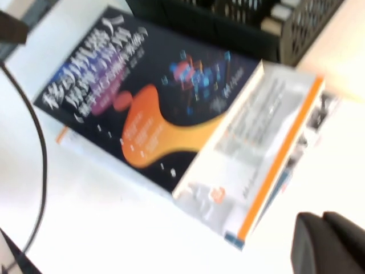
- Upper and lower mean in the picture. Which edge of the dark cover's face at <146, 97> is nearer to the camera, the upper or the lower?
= The lower edge.
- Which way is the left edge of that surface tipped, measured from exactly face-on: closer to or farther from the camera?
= Farther from the camera.
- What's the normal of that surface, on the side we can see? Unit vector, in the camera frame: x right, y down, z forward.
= [-0.29, -0.38, -0.88]
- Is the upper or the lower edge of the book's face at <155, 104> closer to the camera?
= The lower edge.
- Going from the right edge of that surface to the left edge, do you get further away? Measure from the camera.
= Yes.
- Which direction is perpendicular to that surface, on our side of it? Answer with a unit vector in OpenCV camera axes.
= [-0.29, -0.38, -0.88]
